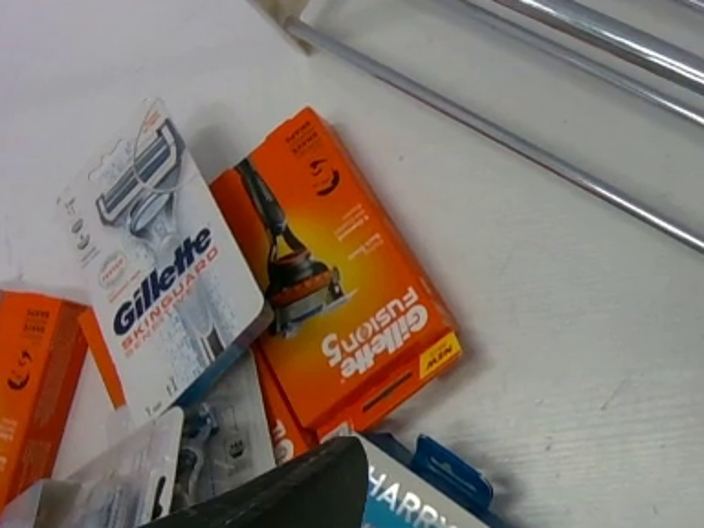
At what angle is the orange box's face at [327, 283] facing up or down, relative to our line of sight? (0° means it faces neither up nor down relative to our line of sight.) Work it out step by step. Normal (right, down, forward): [-0.52, -0.31, -0.80]
Result: Up by 20°.
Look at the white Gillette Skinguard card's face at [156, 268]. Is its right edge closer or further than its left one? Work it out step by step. Normal (right, down, forward): [-0.63, -0.35, -0.70]
Result: Closer.
